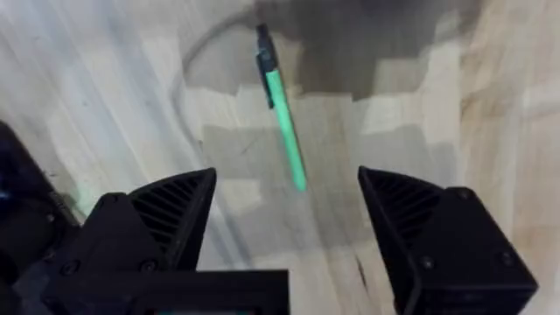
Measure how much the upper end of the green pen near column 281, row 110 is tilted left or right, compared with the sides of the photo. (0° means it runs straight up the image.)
Left by 16 degrees
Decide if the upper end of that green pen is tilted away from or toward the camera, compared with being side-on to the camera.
Toward
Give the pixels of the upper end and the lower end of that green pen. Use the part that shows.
column 257, row 25 and column 303, row 190
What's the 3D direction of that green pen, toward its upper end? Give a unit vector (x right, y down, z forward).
(-0.26, -0.86, -0.44)
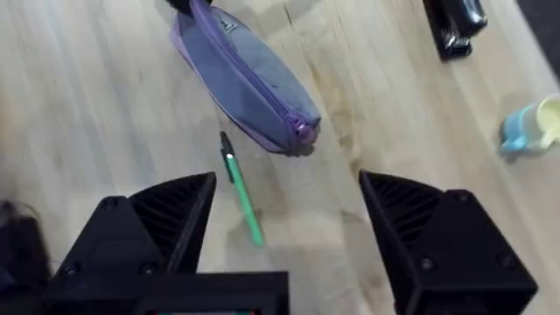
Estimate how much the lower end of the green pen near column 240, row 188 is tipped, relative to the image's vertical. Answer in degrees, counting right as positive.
20
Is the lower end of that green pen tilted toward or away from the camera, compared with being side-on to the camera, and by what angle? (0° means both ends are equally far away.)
Toward by 4 degrees
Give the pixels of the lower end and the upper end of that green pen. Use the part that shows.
column 260, row 245 and column 220, row 132
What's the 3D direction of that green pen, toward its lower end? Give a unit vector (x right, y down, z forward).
(0.35, 0.93, -0.11)
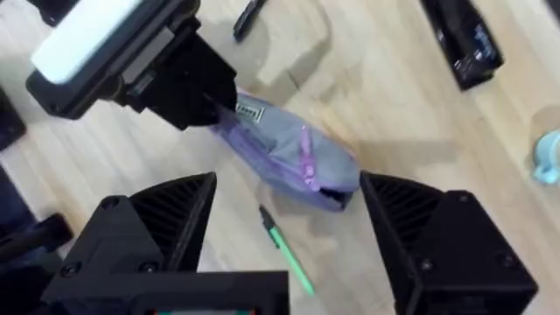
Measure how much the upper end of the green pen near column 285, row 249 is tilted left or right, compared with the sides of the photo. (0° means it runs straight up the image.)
Left by 32 degrees
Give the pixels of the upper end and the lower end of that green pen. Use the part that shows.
column 259, row 206 and column 313, row 295
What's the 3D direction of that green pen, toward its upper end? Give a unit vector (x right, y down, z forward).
(-0.52, -0.85, -0.01)
